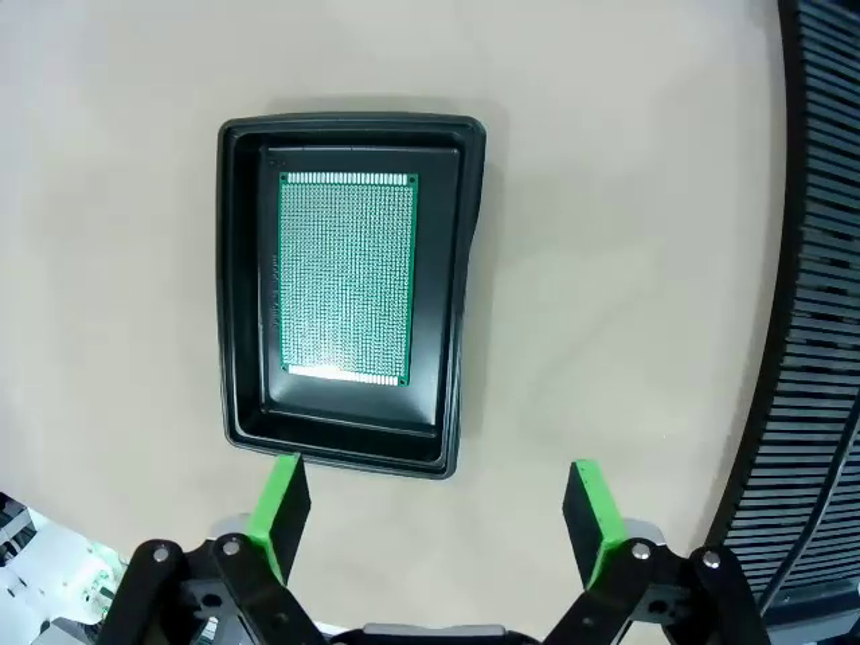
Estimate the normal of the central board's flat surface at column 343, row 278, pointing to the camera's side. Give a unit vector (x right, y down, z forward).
x=-0.14, y=0.25, z=-0.96
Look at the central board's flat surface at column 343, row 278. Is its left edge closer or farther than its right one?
Farther
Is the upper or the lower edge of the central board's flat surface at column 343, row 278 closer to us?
The upper edge
